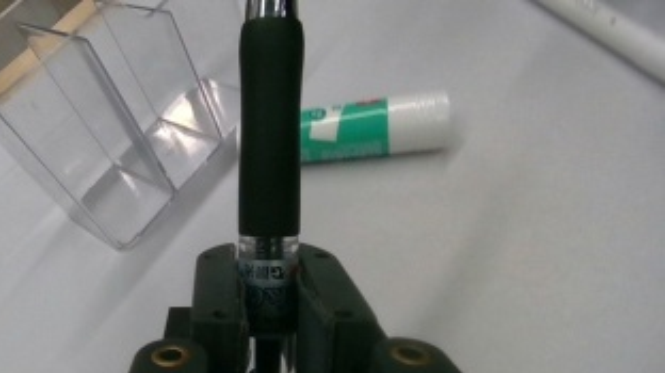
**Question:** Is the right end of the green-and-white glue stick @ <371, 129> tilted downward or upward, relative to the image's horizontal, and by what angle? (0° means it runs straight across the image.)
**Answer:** 8° up

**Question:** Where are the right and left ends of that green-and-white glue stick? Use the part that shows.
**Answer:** <450, 118> and <299, 139>

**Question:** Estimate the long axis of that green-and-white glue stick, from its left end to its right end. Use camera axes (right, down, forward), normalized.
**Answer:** x=0.99, y=-0.08, z=-0.10

